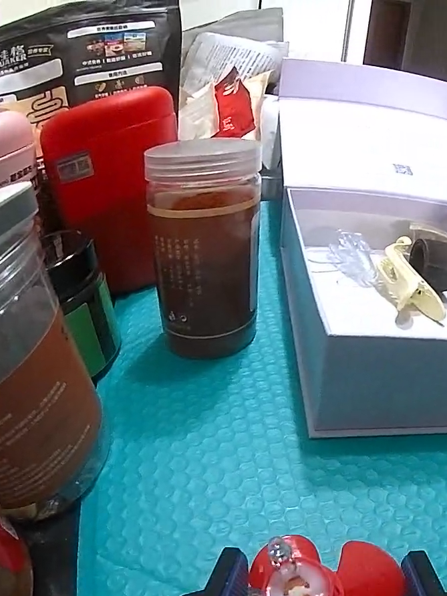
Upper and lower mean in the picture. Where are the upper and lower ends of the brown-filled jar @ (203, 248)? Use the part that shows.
(200, 139) and (211, 357)

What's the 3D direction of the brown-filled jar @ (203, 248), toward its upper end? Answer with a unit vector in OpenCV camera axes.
x=-0.06, y=-0.89, z=-0.45

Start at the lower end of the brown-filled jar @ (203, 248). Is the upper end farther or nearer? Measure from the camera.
Nearer.

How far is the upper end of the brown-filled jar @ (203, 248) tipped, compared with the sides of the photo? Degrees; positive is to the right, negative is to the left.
-3

